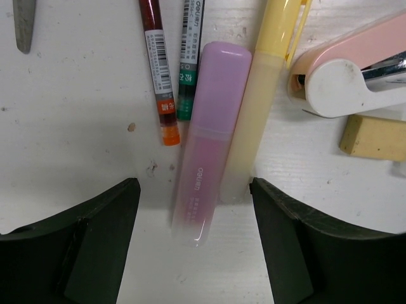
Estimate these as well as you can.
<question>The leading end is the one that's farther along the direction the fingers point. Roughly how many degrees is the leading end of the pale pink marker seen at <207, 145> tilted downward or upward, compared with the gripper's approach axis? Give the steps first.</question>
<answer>Ends: upper <230, 43>; lower <185, 245>
Axis, lower to upper (right, down, forward): x=0.20, y=-0.91, z=-0.36
Fingers: x=0.00, y=-0.77, z=0.64
Result: Up by 61 degrees</answer>
